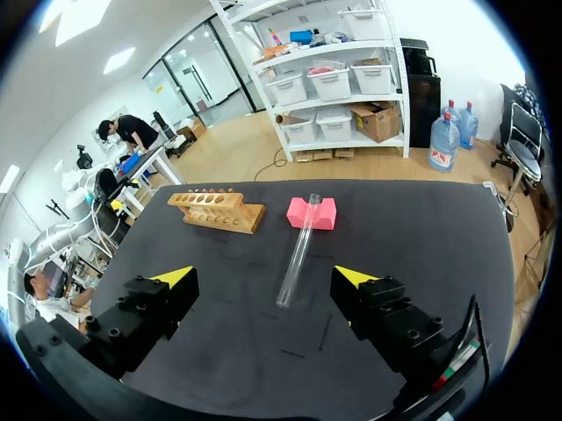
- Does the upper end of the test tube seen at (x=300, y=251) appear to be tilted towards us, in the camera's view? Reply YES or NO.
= NO
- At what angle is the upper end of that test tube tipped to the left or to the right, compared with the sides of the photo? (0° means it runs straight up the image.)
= Right by 17 degrees
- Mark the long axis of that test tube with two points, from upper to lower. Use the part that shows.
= (x=315, y=194) and (x=281, y=307)
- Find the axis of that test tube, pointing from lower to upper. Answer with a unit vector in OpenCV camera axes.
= x=0.30, y=-0.86, z=0.41
